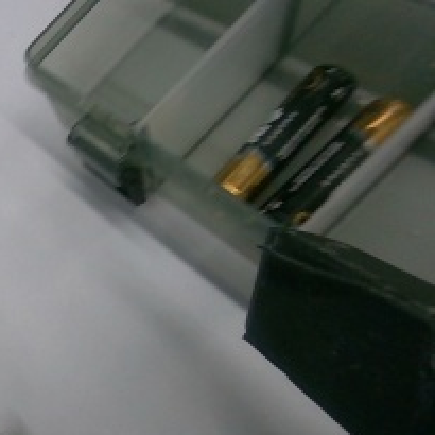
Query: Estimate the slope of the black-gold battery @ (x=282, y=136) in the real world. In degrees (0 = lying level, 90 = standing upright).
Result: 3°
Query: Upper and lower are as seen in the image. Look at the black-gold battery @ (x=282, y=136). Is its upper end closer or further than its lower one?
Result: further
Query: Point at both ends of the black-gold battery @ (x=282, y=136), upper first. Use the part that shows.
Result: (x=342, y=69) and (x=230, y=193)
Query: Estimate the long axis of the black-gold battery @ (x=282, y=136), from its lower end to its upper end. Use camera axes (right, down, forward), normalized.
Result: [0.61, -0.75, 0.25]
